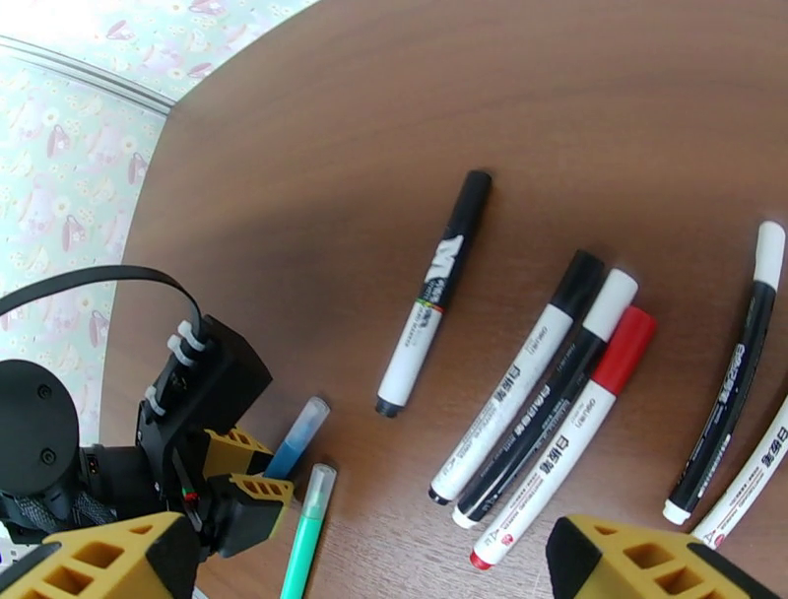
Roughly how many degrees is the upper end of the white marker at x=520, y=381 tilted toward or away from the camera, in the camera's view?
7° toward
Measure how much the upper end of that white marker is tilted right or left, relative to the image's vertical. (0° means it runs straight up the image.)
33° right
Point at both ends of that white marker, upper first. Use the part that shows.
x=593, y=255 and x=435, y=501
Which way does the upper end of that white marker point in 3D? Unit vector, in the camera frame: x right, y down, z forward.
[0.50, -0.86, -0.10]
